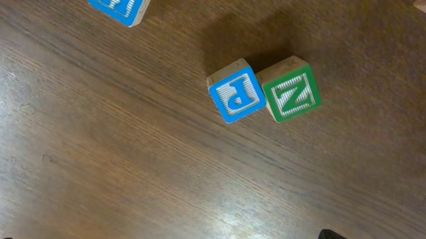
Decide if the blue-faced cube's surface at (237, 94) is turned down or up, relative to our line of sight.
down

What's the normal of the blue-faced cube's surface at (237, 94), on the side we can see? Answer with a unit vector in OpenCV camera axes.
[0.04, 0.37, -0.93]

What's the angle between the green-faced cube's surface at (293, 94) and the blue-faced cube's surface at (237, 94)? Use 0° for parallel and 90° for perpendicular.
0°

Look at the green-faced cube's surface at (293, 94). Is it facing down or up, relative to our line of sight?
down

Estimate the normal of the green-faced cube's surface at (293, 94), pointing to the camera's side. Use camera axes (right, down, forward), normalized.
[0.05, 0.37, -0.93]

